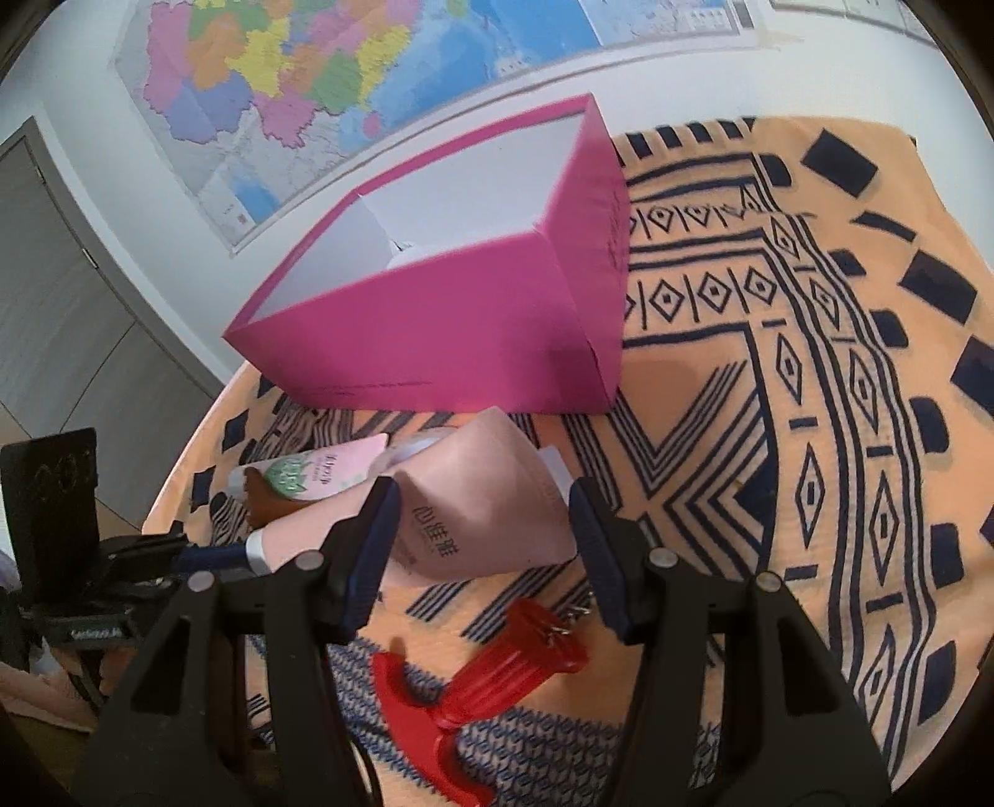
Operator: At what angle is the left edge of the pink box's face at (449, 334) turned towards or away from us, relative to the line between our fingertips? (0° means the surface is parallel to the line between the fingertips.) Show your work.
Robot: Normal (right, down, forward): x=-0.28, y=0.82, z=-0.49
Line between the fingertips: x=1.00, y=0.00, z=0.04
Result: 17° away from us.
